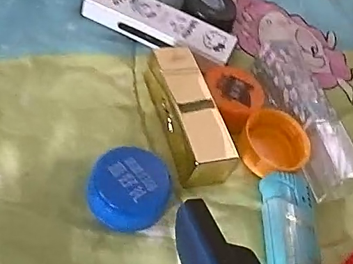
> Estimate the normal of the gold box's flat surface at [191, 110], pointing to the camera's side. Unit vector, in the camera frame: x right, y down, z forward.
x=0.24, y=-0.58, z=-0.78
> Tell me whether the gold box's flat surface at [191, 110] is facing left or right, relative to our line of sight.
right
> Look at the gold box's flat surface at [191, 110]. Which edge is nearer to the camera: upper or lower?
lower
